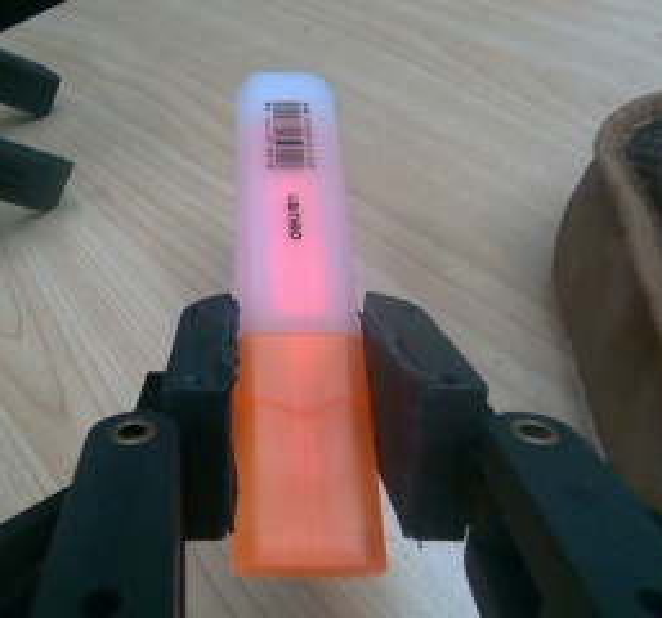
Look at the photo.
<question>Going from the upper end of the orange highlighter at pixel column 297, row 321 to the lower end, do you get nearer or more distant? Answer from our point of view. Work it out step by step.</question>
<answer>Ends: lower column 315, row 577; upper column 278, row 71
Axis, upper to lower (right, down, forward): [0.09, 0.85, -0.52]
Result: nearer</answer>
